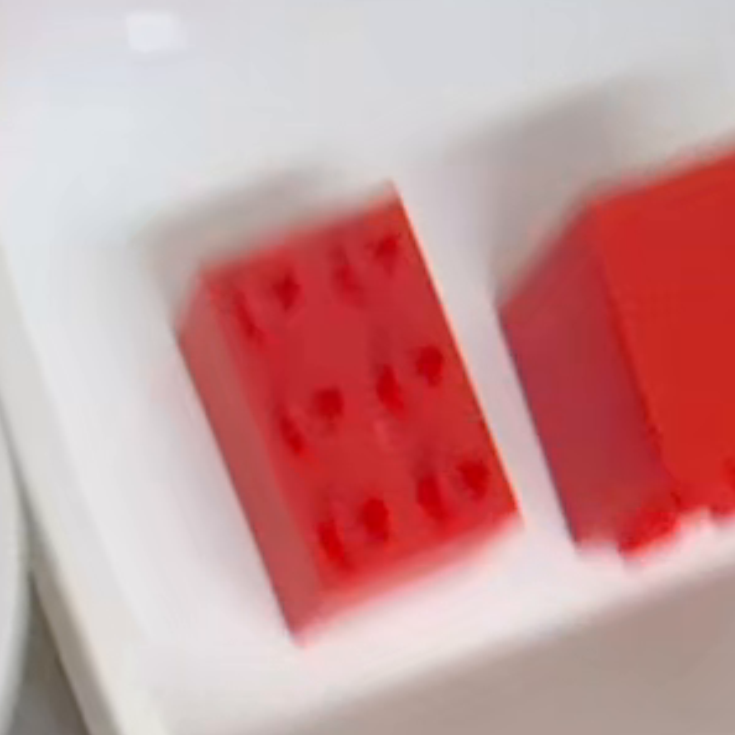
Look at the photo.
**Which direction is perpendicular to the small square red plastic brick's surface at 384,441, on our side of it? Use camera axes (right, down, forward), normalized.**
(0.23, -0.37, -0.90)

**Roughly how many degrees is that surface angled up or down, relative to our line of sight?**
Up by 21 degrees.

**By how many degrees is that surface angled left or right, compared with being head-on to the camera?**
Right by 15 degrees.

